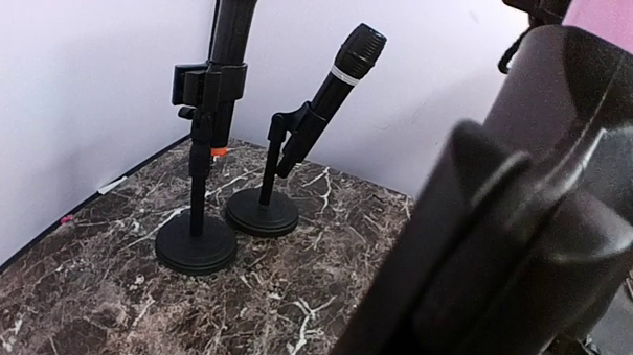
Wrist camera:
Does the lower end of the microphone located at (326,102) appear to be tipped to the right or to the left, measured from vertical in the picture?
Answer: To the left.
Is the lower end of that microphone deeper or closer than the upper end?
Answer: Deeper.
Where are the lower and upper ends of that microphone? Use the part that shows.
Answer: (280,176) and (374,29)
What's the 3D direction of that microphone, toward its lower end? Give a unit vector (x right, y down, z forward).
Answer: [-0.50, 0.72, 0.48]
